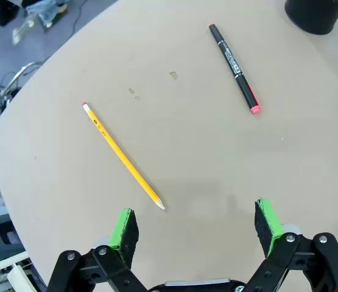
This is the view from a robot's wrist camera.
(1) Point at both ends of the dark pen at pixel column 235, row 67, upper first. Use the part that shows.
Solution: column 210, row 24 and column 257, row 112
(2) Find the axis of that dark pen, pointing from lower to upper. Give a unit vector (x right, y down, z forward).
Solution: (-0.34, -0.92, 0.20)
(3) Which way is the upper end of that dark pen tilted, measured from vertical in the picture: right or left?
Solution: left
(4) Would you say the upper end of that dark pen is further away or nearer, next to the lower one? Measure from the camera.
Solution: further away
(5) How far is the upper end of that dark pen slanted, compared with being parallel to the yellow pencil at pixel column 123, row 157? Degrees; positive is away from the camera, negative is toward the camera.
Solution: 7
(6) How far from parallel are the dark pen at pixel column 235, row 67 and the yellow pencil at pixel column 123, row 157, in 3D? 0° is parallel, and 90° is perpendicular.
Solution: 20 degrees
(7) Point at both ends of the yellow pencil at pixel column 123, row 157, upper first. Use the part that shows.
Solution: column 83, row 102 and column 165, row 210
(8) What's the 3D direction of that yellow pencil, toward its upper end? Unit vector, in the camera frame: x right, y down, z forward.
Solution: (-0.64, -0.73, 0.24)
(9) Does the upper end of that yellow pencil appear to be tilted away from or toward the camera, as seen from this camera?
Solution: away
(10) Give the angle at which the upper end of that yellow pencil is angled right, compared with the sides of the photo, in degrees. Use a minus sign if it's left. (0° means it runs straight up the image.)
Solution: -37
